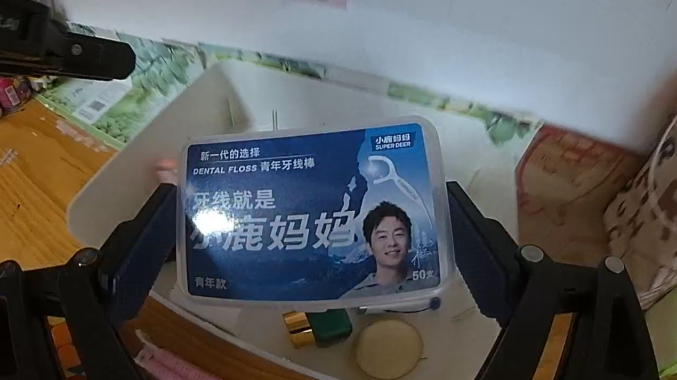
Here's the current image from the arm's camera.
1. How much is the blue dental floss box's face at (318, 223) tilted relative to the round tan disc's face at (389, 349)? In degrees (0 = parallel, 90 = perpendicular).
26°.
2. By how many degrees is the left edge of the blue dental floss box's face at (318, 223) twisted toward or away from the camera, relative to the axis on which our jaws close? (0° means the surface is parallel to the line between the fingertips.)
8° away from the camera.
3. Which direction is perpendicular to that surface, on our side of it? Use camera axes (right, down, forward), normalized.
[-0.06, -0.13, -0.99]
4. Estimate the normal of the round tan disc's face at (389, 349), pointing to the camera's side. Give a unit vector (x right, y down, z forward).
[0.06, -0.54, -0.84]
